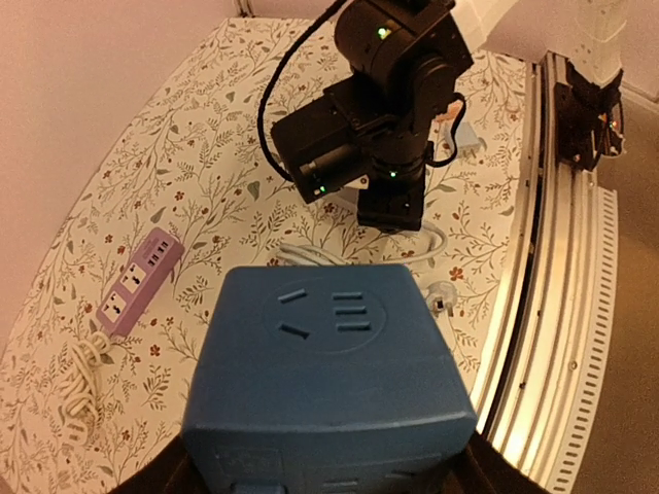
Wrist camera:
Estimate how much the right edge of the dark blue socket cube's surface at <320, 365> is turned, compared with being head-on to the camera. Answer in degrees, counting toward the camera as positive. 0
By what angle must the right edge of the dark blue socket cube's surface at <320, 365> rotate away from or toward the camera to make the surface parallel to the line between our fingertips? Turn it 1 degree toward the camera
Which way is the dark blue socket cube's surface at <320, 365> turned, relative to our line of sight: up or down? Up
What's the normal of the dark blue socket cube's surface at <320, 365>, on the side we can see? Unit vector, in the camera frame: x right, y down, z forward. x=0.02, y=-0.88, z=-0.48
